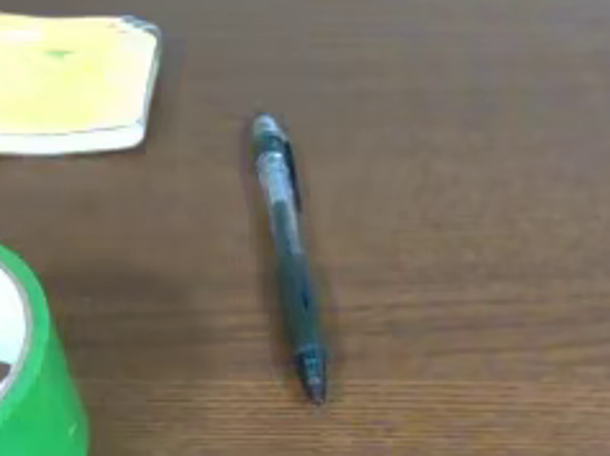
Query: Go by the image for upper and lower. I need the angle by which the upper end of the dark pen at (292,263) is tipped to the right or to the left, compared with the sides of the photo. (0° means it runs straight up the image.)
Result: 10° to the left
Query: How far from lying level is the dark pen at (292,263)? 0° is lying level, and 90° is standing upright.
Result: 0°
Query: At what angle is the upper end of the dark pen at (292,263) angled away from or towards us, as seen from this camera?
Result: 48° away from us
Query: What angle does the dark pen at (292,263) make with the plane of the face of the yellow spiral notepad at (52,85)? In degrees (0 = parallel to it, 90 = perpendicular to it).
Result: 2°
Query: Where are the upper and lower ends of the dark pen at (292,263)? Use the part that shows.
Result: (266,114) and (317,403)
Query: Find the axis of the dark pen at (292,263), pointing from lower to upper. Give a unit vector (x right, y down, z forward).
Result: [-0.13, -0.65, 0.75]
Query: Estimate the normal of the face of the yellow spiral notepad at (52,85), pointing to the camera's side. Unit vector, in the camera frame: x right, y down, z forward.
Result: [-0.01, -0.73, -0.69]
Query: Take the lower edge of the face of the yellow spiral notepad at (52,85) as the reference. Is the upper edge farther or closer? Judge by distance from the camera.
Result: farther
